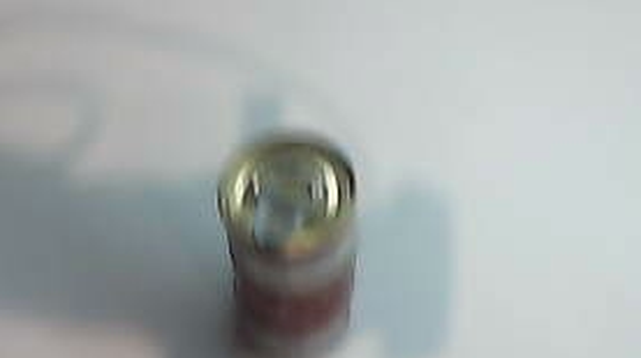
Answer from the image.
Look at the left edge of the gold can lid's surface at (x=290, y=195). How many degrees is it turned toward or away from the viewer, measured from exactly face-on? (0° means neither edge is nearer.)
away by 3 degrees
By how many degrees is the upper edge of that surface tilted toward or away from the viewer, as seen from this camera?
away by 23 degrees
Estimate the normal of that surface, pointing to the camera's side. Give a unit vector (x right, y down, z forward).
(-0.02, -0.40, -0.91)
